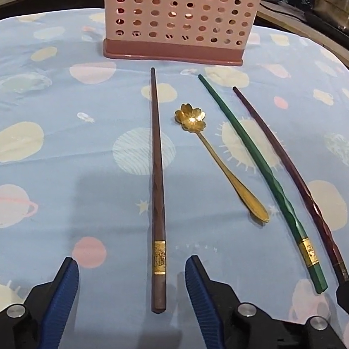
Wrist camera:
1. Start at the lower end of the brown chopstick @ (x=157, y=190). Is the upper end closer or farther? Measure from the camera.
Farther.
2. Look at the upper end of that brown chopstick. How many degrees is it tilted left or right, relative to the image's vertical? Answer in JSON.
{"direction": "left", "degrees": 2}
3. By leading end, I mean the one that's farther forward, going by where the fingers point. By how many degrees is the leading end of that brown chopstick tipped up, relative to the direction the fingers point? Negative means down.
40
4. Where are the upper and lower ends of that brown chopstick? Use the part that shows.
(x=152, y=67) and (x=158, y=313)
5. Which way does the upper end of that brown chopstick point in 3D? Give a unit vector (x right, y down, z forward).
[-0.06, -0.77, 0.63]
